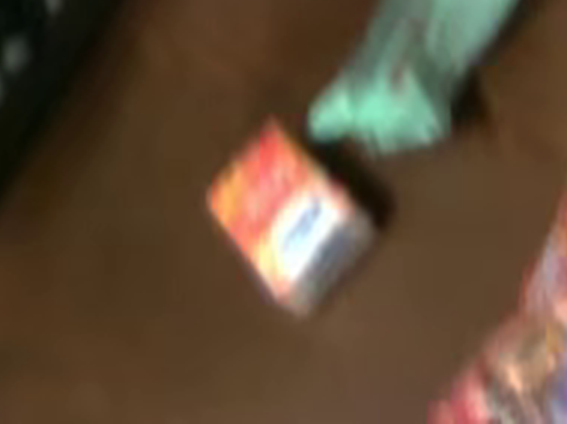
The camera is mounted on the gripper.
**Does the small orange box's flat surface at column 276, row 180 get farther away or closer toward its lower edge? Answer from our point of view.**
Closer

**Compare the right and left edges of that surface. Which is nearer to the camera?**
Right

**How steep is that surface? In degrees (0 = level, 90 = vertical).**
4°

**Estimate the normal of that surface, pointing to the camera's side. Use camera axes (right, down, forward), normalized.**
x=-0.57, y=-0.38, z=-0.73

